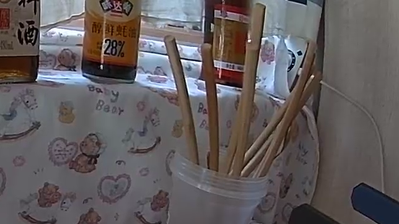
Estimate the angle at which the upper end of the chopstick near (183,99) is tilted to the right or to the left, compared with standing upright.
Left by 18°
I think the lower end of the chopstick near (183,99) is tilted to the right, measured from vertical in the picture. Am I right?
Yes
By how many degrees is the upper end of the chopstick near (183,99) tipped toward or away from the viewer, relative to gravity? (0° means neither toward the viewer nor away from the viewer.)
Toward by 33°
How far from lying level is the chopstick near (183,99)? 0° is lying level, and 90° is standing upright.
54°
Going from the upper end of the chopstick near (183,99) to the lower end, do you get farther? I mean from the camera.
Yes
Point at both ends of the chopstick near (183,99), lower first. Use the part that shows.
(194,165) and (168,34)
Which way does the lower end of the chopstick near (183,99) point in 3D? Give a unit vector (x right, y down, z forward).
[0.12, 0.76, 0.64]
